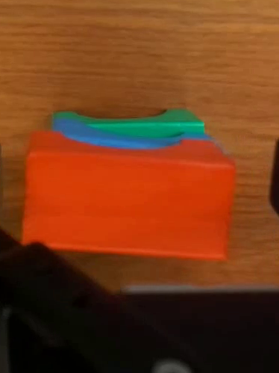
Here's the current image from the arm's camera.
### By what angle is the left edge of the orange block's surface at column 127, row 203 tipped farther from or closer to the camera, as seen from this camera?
6 degrees closer to the camera

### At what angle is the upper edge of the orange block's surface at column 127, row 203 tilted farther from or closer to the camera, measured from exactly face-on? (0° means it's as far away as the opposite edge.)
18 degrees closer to the camera

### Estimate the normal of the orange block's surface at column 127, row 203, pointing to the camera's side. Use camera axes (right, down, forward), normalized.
(0.12, 0.27, -0.95)

